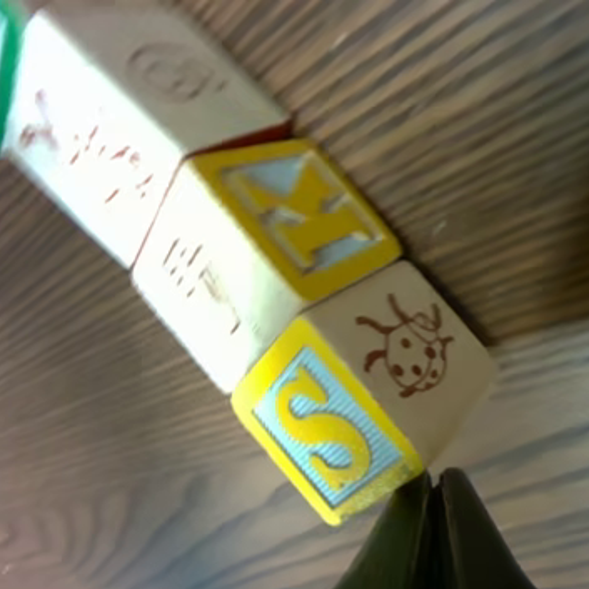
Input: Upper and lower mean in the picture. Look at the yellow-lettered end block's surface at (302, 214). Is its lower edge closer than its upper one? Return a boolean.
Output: True
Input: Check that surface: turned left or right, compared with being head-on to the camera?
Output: Right
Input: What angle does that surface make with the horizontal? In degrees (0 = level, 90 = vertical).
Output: 82 degrees
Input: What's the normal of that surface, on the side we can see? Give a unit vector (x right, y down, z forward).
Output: [0.37, -0.48, -0.80]
